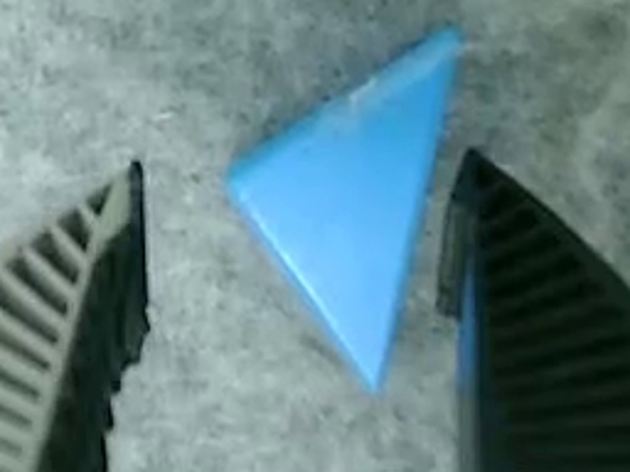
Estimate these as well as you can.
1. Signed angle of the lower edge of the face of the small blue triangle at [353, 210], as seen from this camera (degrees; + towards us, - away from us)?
-20
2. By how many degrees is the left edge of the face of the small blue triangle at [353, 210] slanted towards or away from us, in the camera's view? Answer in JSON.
{"direction": "towards", "degrees": 2}
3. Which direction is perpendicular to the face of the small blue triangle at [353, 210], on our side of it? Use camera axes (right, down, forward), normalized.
[0.00, 0.36, -0.93]
